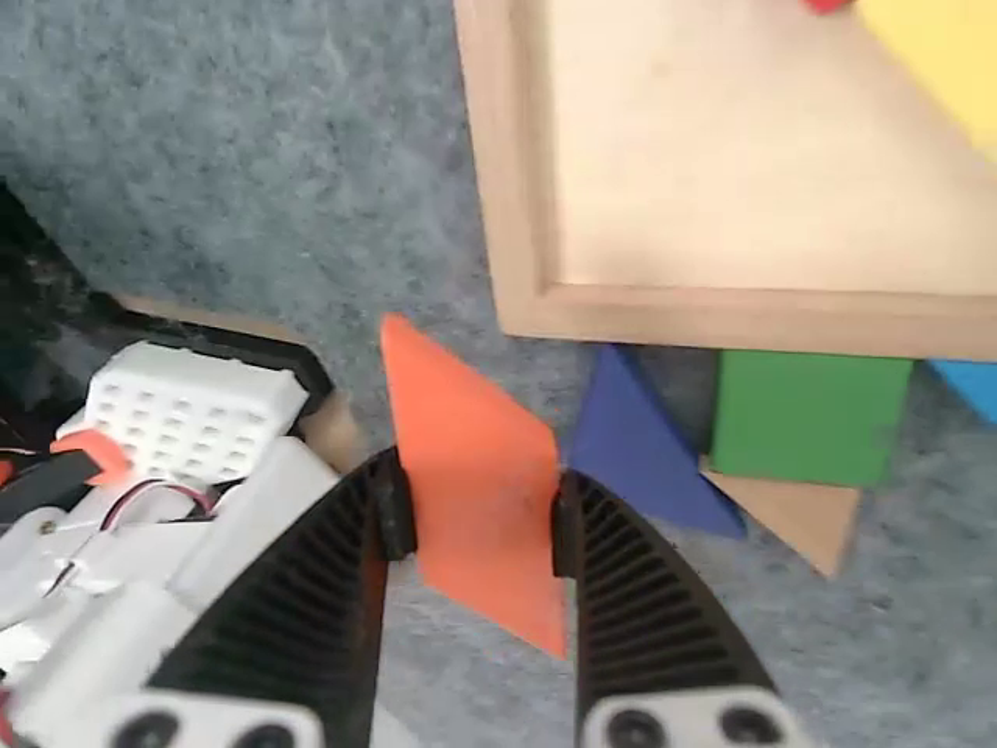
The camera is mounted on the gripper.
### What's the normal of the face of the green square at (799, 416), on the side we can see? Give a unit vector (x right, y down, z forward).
[-0.27, 0.55, -0.79]

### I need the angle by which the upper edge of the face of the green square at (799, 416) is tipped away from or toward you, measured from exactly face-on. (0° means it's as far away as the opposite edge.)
toward by 37°

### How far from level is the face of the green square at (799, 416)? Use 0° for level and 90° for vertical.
2°

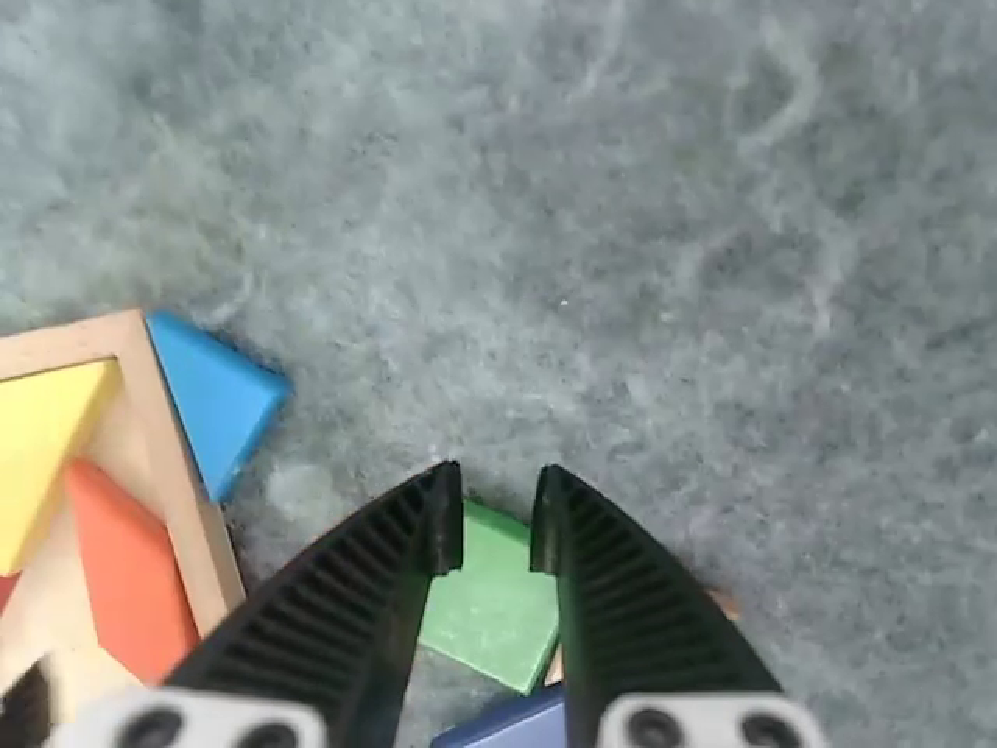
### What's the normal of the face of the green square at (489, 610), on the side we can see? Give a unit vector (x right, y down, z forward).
[-0.25, 0.14, -0.96]

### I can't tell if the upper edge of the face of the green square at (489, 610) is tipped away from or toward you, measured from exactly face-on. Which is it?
toward

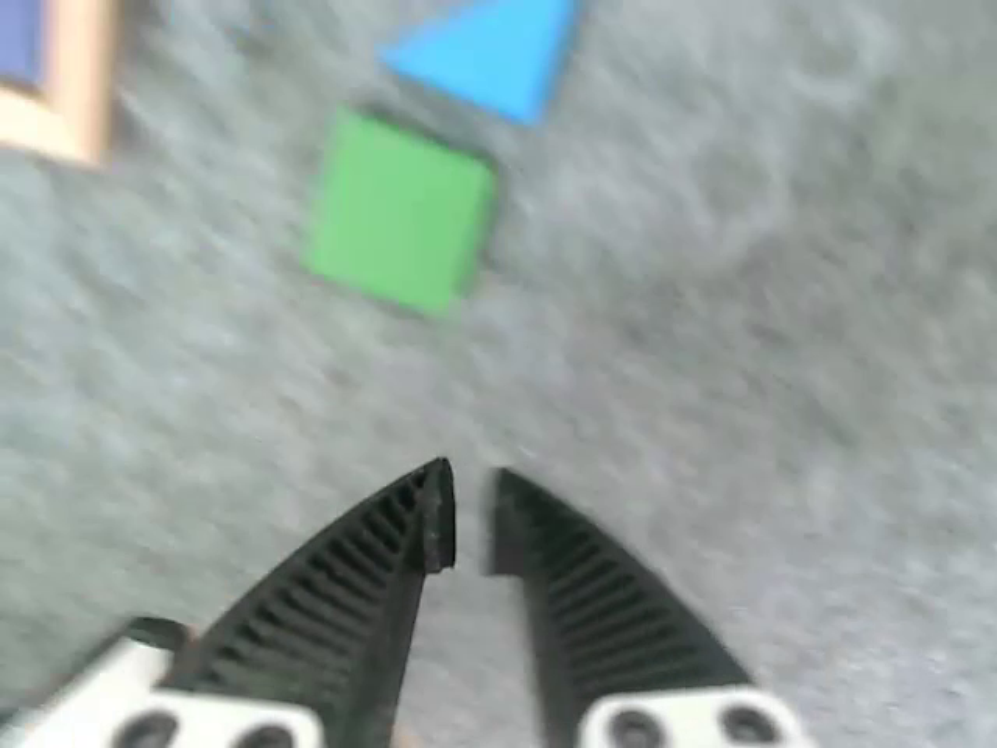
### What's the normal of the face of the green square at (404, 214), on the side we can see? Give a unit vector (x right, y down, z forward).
[0.01, 0.34, -0.94]

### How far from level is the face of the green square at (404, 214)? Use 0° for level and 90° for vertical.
1°

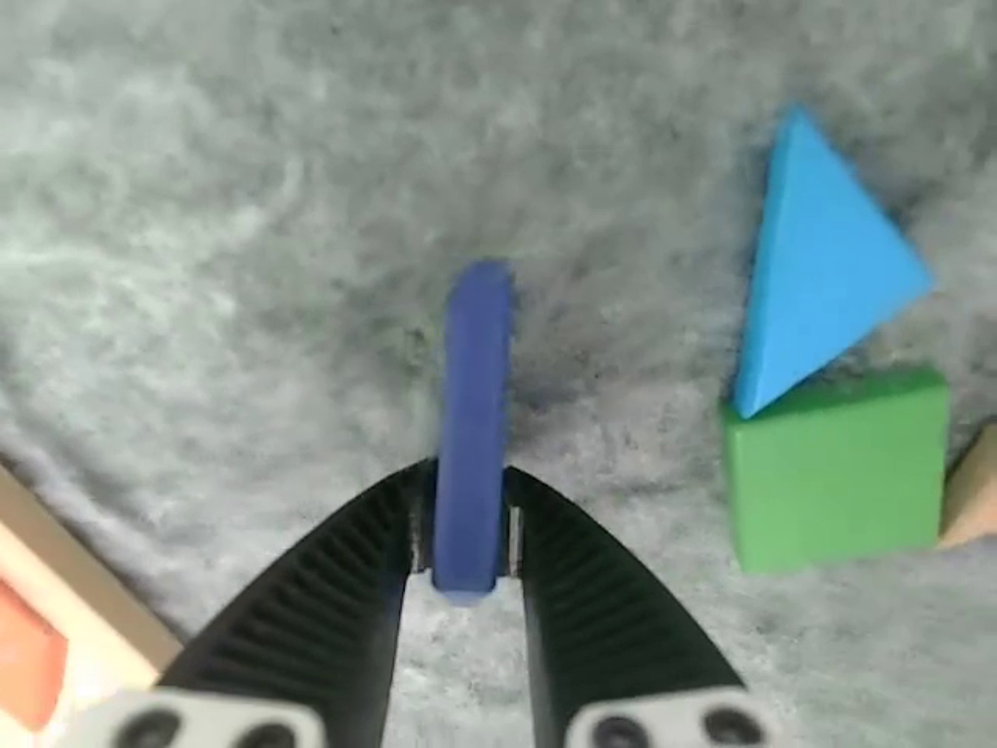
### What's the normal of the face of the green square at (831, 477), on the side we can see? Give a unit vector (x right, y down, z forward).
[0.00, 0.49, -0.87]

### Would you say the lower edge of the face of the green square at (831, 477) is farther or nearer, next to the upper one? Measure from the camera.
farther

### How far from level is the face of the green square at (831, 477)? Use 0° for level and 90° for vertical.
2°

